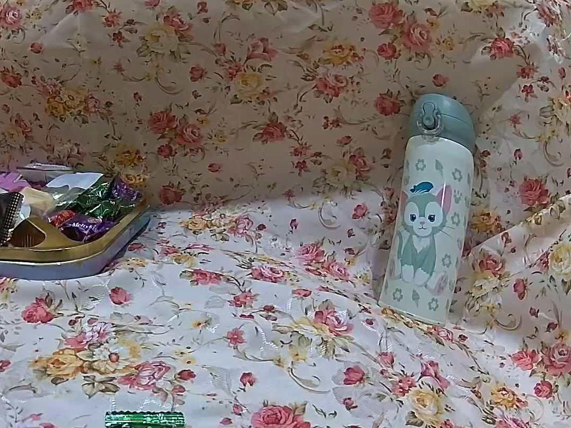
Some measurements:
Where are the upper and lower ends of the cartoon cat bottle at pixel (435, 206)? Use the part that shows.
(442, 94) and (415, 318)
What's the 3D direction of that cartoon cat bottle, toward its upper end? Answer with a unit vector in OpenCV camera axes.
(0.17, -0.98, 0.07)
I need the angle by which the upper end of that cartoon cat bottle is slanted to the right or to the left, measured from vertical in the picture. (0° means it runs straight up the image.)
Right by 7°.
